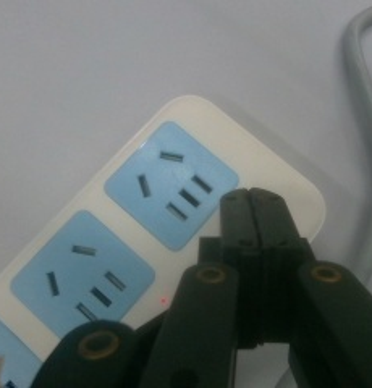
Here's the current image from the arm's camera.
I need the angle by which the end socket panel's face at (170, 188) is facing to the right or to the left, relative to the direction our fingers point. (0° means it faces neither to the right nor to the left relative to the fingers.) to the right by 3°
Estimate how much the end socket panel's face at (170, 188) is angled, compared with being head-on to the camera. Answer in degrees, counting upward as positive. 14
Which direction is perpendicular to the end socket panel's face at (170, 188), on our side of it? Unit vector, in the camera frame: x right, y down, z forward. x=-0.03, y=-0.22, z=-0.97
